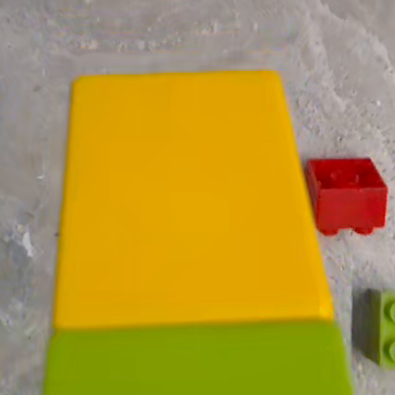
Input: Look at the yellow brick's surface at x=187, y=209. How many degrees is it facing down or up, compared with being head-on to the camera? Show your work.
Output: Normal (right, down, forward): (-0.01, -0.61, -0.79)
Result: up by 37°
